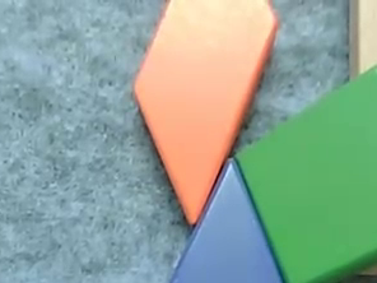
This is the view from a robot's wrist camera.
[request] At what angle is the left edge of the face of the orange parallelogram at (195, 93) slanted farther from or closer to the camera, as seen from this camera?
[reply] 4° farther
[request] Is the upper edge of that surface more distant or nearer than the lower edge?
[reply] more distant
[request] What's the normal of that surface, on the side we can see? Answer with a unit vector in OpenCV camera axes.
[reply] [-0.07, -0.32, -0.95]
